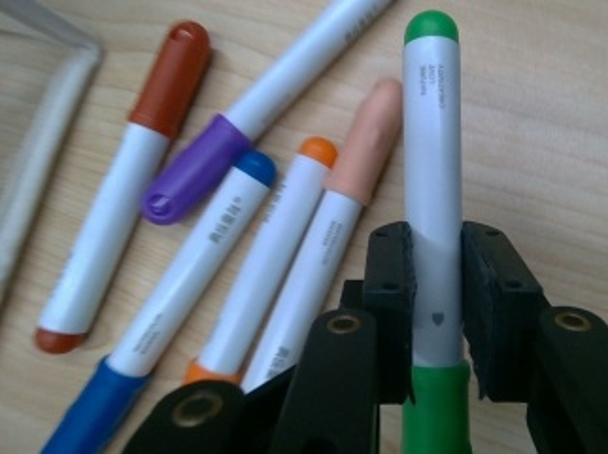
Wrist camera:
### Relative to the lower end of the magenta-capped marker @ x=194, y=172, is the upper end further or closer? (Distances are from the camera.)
closer

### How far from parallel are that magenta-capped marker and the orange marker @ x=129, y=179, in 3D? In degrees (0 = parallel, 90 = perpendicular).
24 deg

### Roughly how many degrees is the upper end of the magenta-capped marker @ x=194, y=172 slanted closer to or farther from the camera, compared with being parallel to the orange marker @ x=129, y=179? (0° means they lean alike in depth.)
15 deg closer

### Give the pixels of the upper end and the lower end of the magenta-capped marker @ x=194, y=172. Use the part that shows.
x=236, y=128 and x=149, y=220

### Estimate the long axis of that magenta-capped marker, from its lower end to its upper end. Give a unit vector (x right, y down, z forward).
x=0.67, y=-0.73, z=-0.14

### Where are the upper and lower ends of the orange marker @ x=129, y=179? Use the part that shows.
x=198, y=24 and x=52, y=351

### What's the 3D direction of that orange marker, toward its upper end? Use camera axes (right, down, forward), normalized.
x=0.36, y=-0.93, z=0.03

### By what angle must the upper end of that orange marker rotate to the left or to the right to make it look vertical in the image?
turn it 24 deg left

